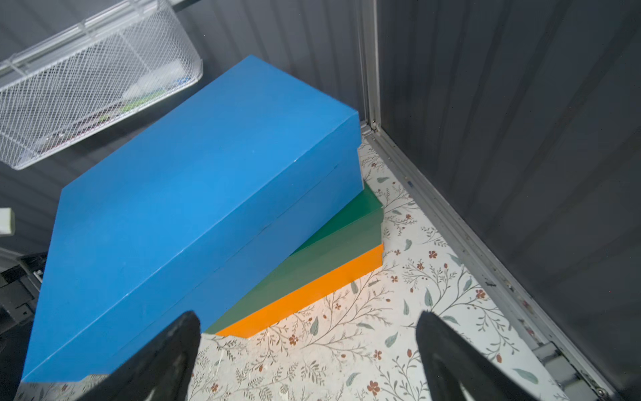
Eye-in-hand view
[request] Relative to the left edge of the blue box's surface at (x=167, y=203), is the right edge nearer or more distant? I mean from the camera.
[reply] nearer
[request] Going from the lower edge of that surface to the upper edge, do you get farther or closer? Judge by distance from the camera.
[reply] farther
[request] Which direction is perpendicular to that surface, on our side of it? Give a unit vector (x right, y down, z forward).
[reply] (-0.25, -0.54, -0.80)
